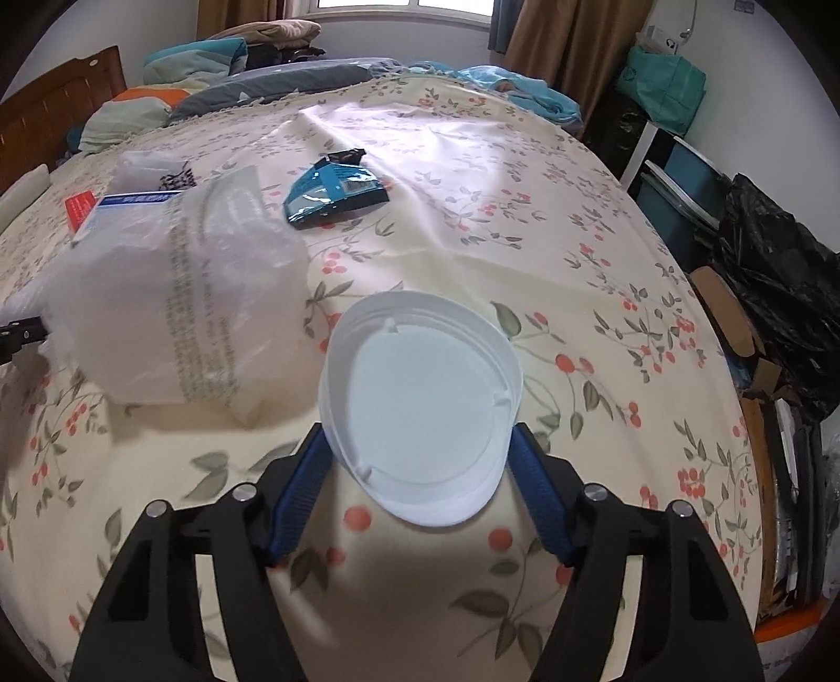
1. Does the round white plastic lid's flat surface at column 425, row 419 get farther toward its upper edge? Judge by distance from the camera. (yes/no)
yes
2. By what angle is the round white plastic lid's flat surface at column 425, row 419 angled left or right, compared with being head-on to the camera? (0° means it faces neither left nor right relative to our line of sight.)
right by 12°
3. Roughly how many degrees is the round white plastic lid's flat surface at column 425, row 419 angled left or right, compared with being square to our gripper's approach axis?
right by 13°
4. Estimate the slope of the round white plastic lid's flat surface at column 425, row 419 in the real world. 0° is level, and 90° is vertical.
9°
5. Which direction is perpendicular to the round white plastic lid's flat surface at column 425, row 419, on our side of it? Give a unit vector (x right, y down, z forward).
x=0.18, y=-0.50, z=-0.85
